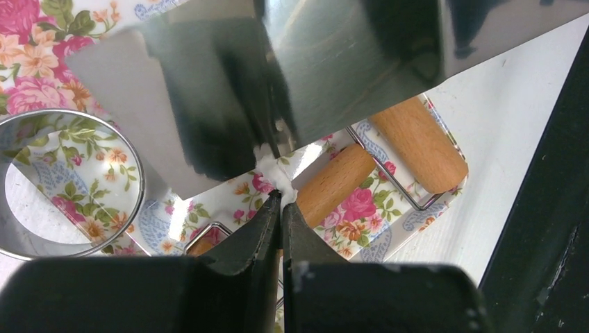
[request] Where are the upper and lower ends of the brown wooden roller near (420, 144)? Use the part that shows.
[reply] (390, 102) and (451, 188)
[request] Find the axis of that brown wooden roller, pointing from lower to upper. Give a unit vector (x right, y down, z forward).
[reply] x=-0.63, y=-0.75, z=-0.19
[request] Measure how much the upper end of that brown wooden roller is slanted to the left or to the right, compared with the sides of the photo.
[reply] To the left by 36 degrees.
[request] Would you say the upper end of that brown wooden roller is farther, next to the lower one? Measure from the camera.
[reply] No.
